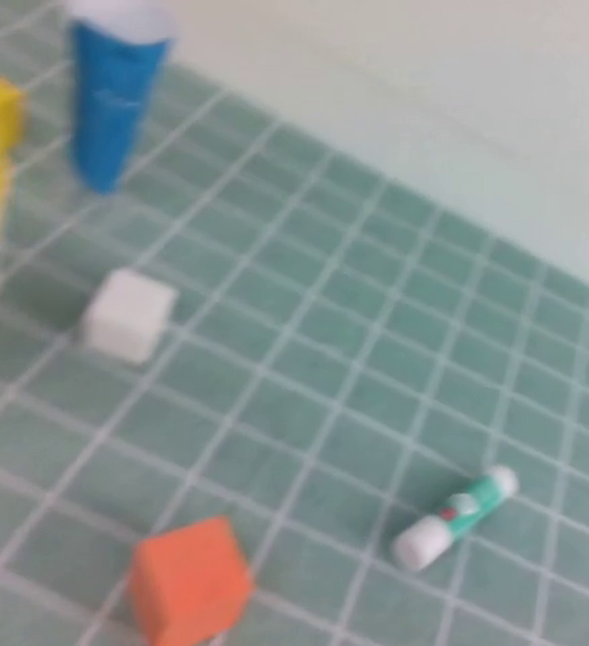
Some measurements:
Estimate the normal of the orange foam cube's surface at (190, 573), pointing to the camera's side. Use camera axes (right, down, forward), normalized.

x=0.30, y=-0.65, z=-0.69

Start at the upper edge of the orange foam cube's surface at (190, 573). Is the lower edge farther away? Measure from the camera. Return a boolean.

false

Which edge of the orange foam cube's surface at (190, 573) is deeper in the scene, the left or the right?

right

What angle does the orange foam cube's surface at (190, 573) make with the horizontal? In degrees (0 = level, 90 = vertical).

0 degrees

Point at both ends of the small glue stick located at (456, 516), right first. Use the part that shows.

(513, 471) and (398, 562)

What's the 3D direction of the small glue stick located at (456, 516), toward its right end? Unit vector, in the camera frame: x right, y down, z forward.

x=0.74, y=-0.32, z=0.60

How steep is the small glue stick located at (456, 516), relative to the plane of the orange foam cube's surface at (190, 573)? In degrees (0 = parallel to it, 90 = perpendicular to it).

1 degree

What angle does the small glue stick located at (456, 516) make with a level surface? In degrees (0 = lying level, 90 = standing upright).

0 degrees

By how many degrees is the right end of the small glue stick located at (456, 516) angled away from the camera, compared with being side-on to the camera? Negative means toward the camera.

40

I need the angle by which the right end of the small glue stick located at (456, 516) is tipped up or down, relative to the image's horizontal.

up by 38 degrees

